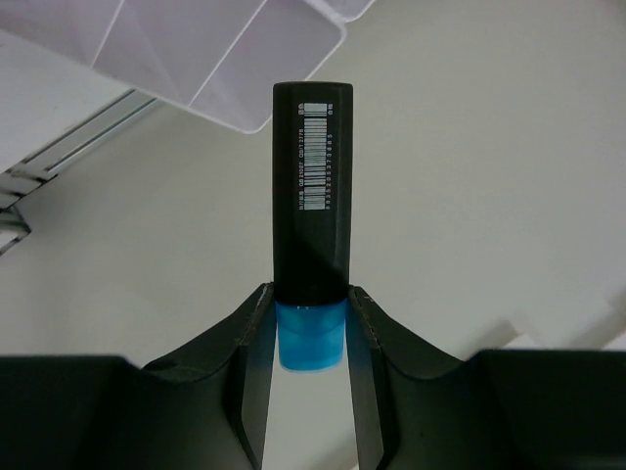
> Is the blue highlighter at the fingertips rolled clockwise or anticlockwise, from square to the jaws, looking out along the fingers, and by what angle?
2° clockwise
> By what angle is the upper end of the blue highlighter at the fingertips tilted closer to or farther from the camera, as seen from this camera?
21° closer to the camera
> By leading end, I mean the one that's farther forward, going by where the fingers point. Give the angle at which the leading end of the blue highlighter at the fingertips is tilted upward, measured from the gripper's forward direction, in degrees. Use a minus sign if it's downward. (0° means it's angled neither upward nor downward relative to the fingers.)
60
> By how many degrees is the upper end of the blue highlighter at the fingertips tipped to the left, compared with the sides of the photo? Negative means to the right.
-2
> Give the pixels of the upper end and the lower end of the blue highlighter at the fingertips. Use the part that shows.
[316, 83] and [309, 371]
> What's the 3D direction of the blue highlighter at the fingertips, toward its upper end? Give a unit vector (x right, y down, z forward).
[0.03, -0.94, -0.33]
